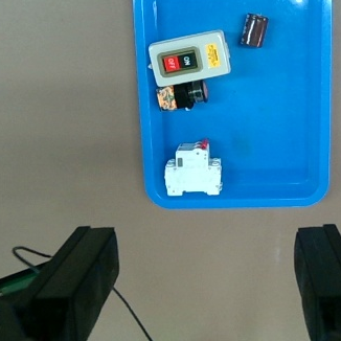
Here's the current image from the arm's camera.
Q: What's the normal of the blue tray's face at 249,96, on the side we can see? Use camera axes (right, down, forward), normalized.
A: (-0.16, 0.36, -0.92)
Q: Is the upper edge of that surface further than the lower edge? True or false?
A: False.
